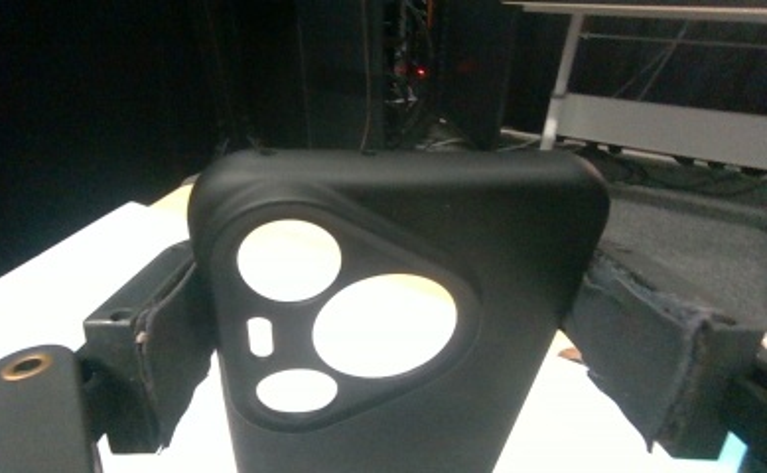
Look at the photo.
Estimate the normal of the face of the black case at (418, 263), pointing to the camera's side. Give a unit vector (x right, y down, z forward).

(0.16, 0.43, -0.89)

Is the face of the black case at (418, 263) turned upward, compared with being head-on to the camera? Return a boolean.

false

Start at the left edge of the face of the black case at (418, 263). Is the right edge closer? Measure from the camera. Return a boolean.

false

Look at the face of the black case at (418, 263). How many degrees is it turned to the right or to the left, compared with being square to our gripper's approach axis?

5 degrees right

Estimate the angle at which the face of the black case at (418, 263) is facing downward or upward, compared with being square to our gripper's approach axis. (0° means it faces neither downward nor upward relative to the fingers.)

7 degrees down

